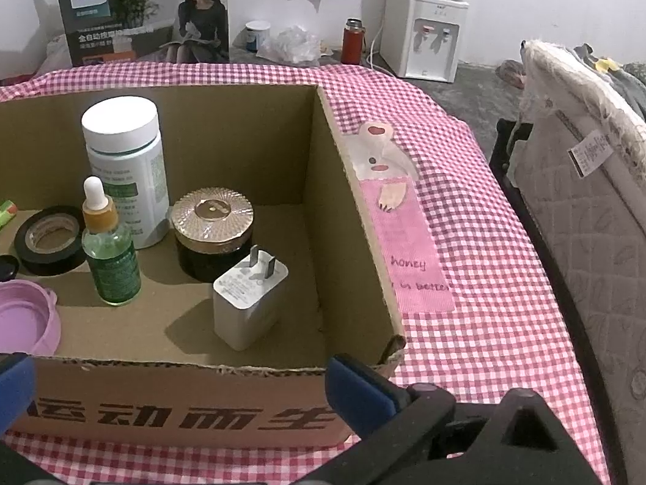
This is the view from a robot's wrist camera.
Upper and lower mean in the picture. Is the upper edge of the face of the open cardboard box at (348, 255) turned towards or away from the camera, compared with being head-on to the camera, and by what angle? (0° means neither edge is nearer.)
away by 1°
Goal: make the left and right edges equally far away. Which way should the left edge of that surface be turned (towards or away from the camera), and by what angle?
turn it towards the camera by 74°
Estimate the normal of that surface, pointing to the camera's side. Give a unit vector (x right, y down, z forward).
x=-0.98, y=-0.01, z=-0.22
